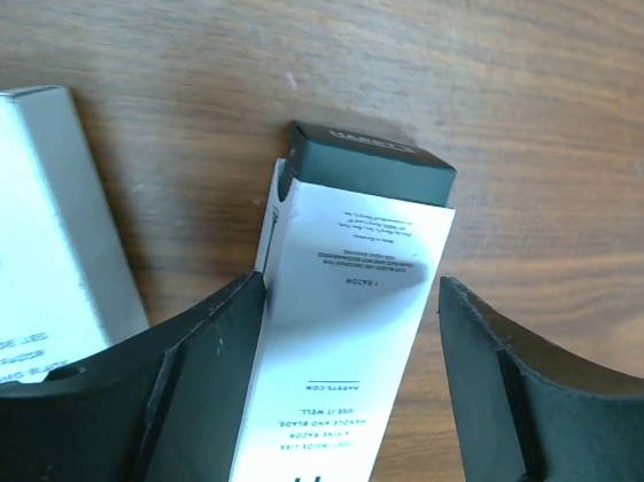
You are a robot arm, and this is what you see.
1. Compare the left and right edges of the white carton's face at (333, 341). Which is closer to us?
Left
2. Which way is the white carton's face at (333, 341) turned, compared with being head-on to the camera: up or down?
Down
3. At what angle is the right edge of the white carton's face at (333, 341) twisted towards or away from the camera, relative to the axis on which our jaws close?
Away by 17°
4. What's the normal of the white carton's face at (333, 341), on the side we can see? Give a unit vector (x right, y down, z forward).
[0.20, 0.36, -0.91]
